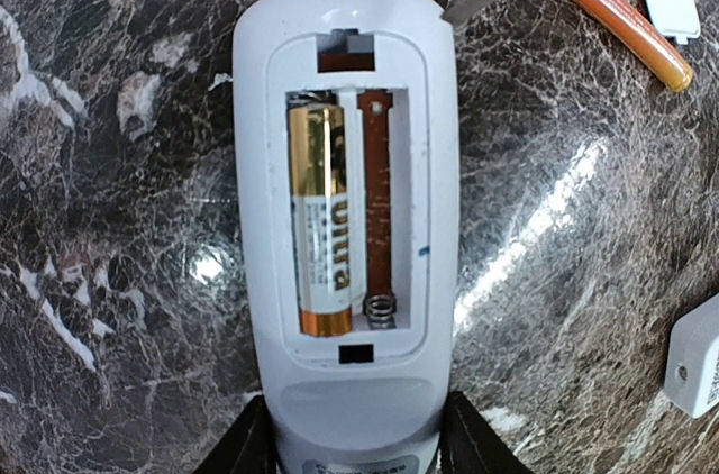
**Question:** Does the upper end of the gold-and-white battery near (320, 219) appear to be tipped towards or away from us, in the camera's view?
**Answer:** towards

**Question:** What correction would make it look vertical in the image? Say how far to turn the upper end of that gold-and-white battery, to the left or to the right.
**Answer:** turn it right by 3°

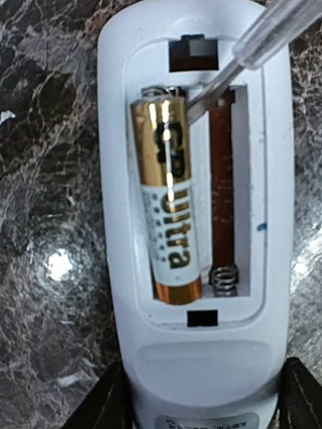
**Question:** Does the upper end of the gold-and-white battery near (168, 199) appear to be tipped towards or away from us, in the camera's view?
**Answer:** towards

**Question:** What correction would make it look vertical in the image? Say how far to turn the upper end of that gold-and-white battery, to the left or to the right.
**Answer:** turn it right by 6°

